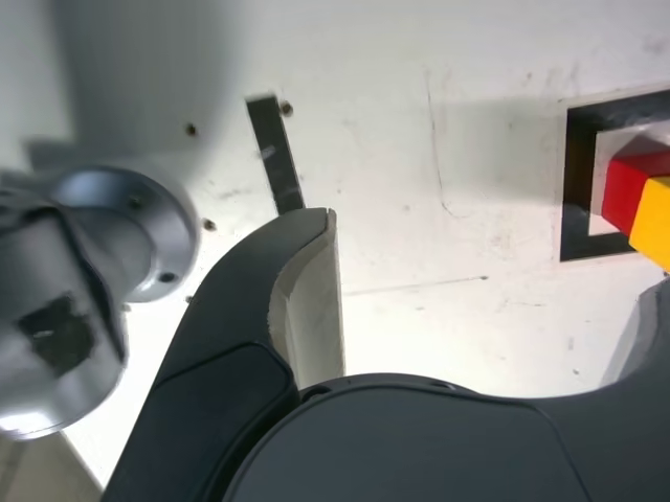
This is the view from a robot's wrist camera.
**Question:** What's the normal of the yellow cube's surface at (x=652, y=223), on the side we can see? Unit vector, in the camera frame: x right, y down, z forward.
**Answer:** [-0.98, 0.14, 0.11]

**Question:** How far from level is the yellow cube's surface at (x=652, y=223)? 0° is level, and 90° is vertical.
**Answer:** 89 deg

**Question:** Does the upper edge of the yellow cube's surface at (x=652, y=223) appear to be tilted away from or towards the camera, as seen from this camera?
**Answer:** towards the camera

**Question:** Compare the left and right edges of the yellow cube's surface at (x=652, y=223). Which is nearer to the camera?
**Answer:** the right edge

